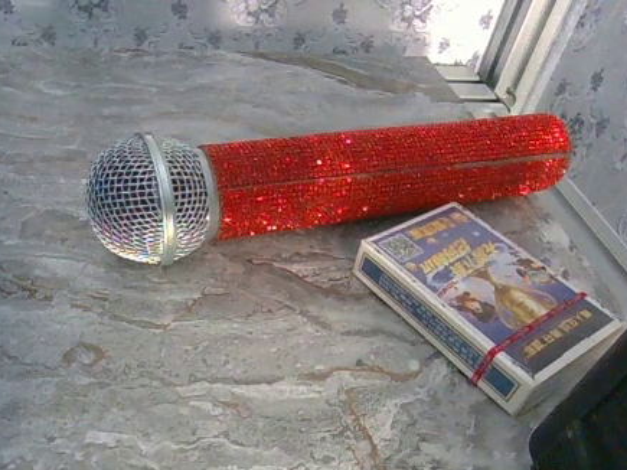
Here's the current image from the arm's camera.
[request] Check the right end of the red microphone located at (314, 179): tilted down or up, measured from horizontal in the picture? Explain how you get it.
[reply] Ends: right (571, 141); left (87, 213)
Result: Up
